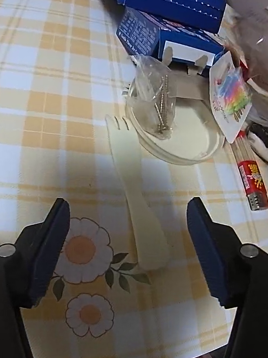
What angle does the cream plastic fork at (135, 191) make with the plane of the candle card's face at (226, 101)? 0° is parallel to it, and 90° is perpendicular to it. 21 degrees
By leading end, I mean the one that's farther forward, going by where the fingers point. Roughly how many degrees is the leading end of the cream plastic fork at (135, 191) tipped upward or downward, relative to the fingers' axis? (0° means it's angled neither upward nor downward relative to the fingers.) upward by 44 degrees
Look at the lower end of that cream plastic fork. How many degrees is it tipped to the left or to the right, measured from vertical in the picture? to the right by 14 degrees
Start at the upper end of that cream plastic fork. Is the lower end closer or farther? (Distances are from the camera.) closer
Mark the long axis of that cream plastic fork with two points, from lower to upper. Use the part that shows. (155, 269) and (116, 112)
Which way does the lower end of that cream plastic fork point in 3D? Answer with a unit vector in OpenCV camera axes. [0.23, 0.91, -0.35]
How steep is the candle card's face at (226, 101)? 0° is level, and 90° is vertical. 22 degrees
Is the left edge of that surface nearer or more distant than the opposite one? nearer
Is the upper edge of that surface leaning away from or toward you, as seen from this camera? away from me
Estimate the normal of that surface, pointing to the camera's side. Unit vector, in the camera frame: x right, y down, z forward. [0.57, -0.07, -0.82]
